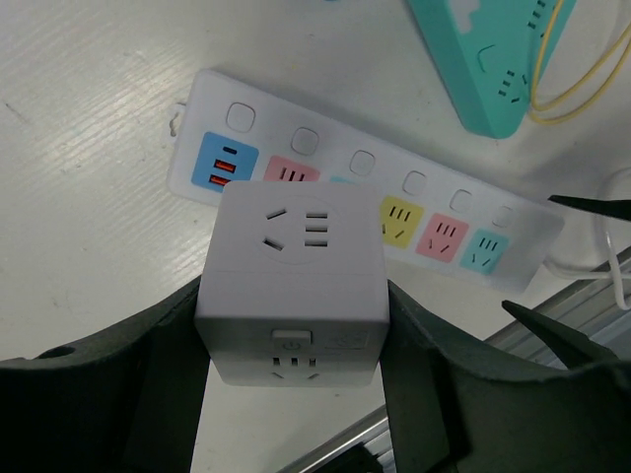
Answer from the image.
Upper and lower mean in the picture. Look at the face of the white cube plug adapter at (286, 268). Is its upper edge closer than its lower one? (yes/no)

No

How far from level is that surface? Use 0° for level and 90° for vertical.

60°

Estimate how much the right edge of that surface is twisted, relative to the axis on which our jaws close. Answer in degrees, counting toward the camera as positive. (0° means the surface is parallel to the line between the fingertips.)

0

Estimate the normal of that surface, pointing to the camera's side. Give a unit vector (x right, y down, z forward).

[0.01, -0.61, -0.80]

